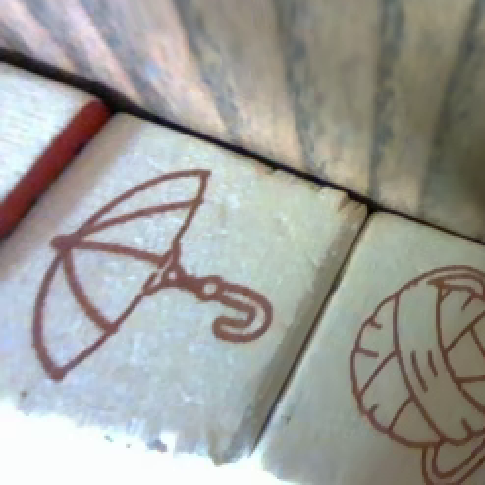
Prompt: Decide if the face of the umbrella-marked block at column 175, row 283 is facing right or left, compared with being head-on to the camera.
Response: Left

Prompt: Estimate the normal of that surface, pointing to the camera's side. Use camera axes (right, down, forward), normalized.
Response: (-0.26, -0.05, -0.96)

